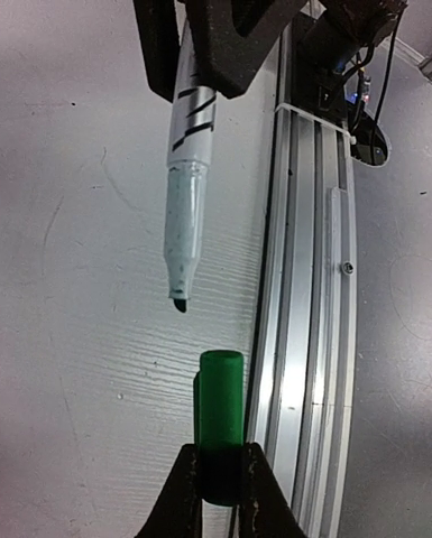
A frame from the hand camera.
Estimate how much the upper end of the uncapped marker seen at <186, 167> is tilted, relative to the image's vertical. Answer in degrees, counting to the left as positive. -3
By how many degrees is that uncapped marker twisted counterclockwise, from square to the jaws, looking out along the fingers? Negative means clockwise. -2
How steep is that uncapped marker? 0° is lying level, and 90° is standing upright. 18°.
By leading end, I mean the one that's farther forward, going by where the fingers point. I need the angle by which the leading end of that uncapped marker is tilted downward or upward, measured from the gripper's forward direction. 63° upward.
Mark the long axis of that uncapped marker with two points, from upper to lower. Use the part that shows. <195, 23> and <181, 312>
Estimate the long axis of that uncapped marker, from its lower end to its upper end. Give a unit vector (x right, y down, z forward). [0.03, -1.00, 0.00]
